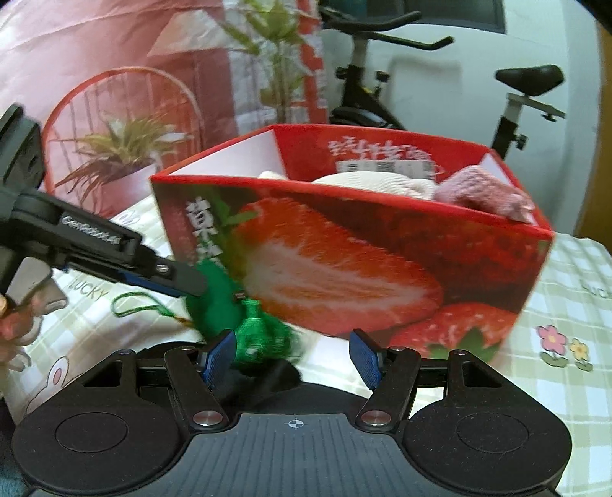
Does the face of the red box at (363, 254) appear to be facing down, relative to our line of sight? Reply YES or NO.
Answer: YES
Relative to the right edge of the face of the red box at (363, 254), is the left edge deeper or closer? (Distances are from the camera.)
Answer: deeper
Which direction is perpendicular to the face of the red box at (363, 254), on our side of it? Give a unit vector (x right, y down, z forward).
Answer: x=-0.41, y=0.52, z=-0.75
